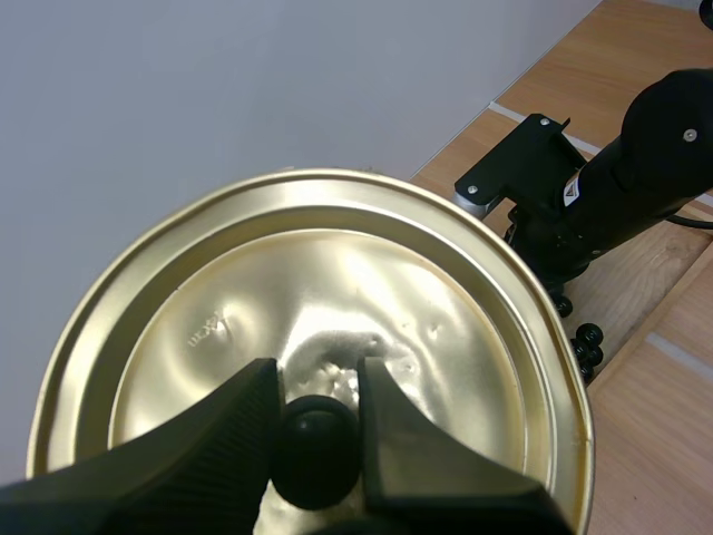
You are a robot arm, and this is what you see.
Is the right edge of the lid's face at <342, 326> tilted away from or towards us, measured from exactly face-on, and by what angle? 2 deg towards
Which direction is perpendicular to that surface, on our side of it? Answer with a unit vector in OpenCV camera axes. (-0.01, -0.18, -0.98)
